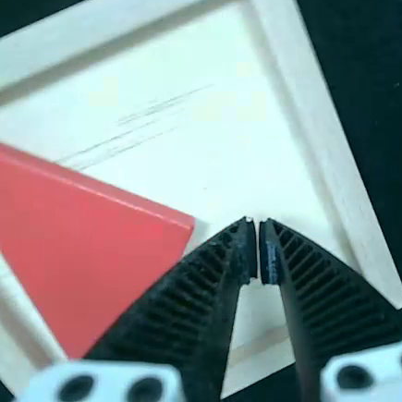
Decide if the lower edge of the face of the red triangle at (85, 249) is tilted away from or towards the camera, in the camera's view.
Away

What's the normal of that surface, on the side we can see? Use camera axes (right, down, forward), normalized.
[0.00, 0.36, -0.93]

